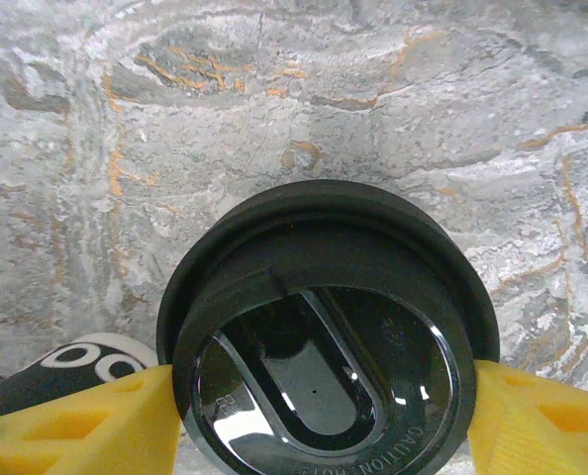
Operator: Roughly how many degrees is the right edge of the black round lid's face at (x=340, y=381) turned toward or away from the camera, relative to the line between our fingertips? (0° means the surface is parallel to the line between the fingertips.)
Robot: 4° toward.
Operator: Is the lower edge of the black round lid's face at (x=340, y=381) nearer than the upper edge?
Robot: No.
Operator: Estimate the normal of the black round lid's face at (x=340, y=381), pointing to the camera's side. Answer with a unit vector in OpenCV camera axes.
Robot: [-0.13, 0.35, -0.93]
